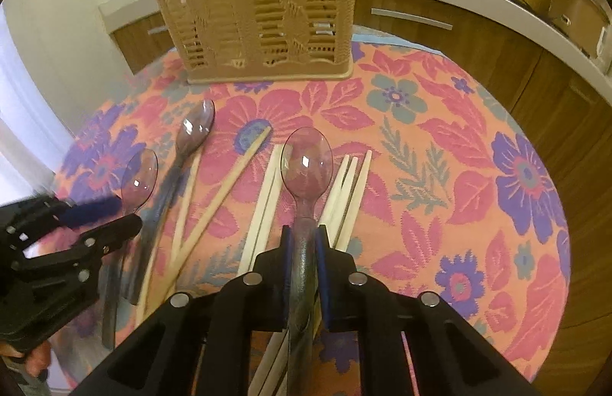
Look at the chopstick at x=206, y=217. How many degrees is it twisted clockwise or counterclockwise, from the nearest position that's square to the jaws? 34° clockwise
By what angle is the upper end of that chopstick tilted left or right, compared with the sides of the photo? 32° right
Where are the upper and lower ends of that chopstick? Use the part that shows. x=269, y=126 and x=152, y=312
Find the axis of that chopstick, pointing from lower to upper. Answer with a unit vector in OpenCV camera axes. (0.44, -0.82, 0.36)
